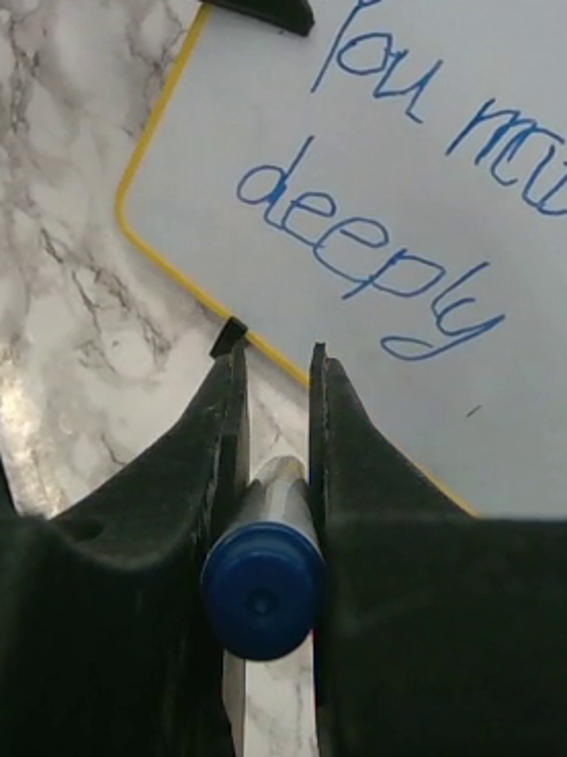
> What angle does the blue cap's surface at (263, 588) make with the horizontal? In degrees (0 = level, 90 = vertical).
34°
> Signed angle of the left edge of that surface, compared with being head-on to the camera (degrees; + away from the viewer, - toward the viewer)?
13
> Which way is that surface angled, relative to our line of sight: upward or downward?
down
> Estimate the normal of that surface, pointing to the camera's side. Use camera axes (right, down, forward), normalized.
[-0.17, 0.29, -0.94]
